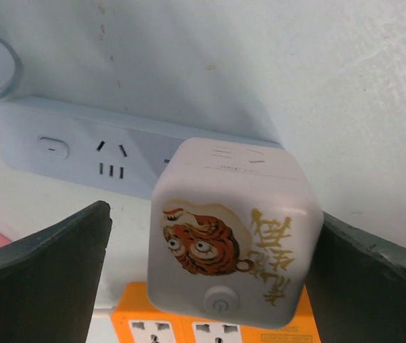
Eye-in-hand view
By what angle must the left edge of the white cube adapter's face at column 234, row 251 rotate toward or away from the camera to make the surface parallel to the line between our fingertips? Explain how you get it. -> Normal (right, down, forward): [-0.12, 0.30, -0.95]
Line between the fingertips: [1.00, 0.00, 0.00]
Result: Turn it 7 deg toward the camera
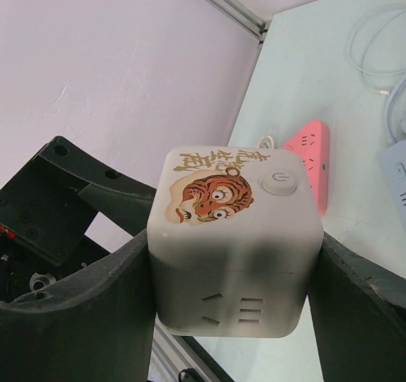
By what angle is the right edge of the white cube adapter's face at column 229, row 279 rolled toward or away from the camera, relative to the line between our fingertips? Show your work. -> Normal (right, down, forward): [-0.06, 0.56, -0.82]
Line between the fingertips: [1.00, 0.00, -0.09]
Result: 1 deg away
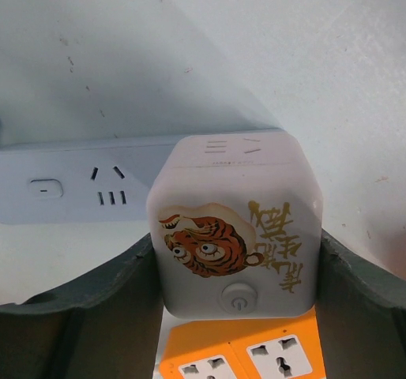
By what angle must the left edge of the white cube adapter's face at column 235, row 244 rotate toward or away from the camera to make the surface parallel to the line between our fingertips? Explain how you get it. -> Normal (right, down, forward): [-0.14, 0.40, -0.90]
Line between the fingertips: [0.99, -0.01, -0.13]
Result: Turn it 1 deg toward the camera
